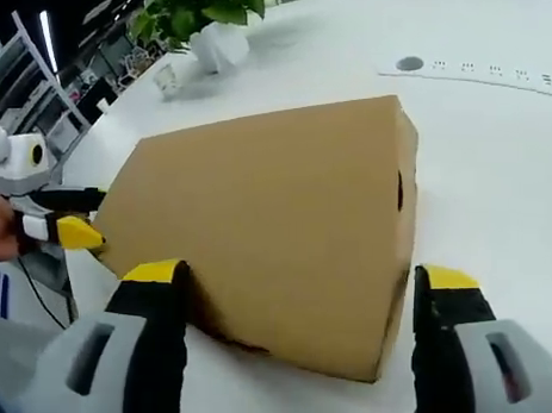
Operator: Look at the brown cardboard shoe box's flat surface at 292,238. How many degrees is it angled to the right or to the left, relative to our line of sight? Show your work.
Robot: Normal (right, down, forward): (-0.44, -0.51, -0.74)
Result: Left by 25°.
